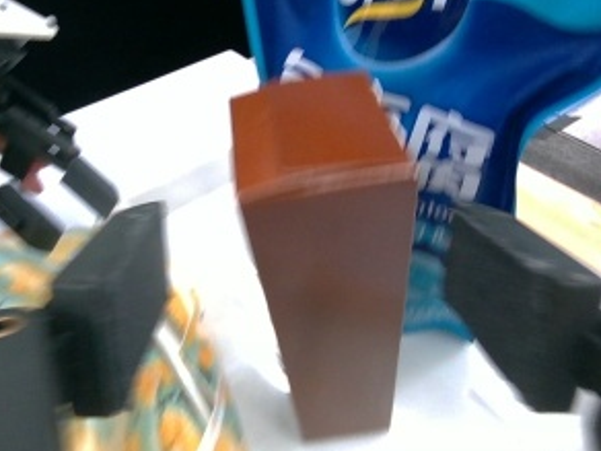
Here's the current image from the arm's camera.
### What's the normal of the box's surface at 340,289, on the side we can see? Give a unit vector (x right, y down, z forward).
x=0.12, y=0.70, z=-0.70

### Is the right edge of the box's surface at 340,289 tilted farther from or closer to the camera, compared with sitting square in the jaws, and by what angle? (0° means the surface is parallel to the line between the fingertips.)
5° farther

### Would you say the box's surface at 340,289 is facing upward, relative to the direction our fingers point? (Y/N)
N

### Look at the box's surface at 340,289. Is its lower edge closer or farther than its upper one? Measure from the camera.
Farther

